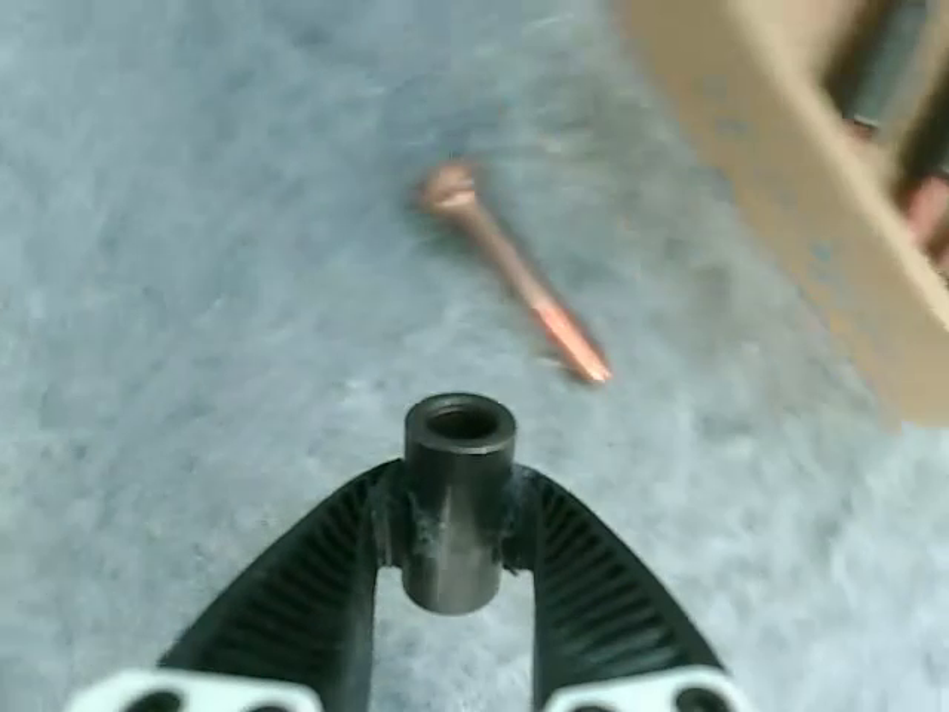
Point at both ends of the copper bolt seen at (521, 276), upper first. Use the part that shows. (435, 168) and (604, 381)
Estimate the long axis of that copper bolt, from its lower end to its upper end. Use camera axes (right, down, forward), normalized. [-0.63, -0.77, -0.10]
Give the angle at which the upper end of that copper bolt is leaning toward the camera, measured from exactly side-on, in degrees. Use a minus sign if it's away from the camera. 3
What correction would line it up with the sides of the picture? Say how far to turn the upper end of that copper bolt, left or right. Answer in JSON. {"turn": "right", "degrees": 38}
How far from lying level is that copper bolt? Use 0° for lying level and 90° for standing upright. 2°
